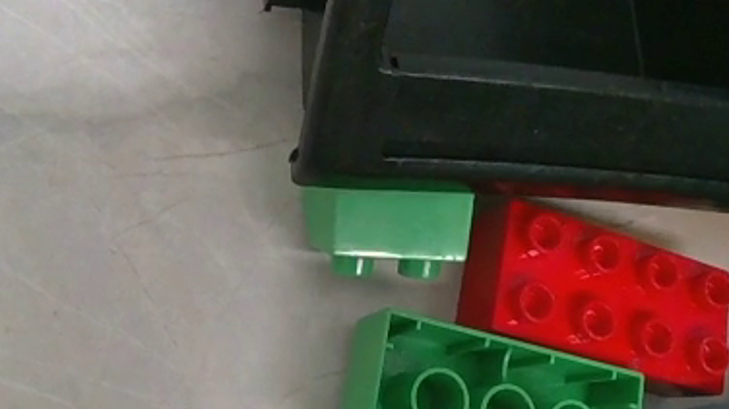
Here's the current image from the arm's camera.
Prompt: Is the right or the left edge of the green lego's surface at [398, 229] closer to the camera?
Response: left

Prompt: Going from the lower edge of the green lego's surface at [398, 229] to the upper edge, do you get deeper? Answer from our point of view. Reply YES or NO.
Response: NO

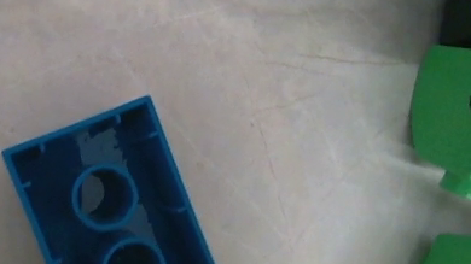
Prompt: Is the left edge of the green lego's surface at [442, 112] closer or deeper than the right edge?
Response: deeper

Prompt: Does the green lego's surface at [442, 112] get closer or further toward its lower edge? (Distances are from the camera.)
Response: closer

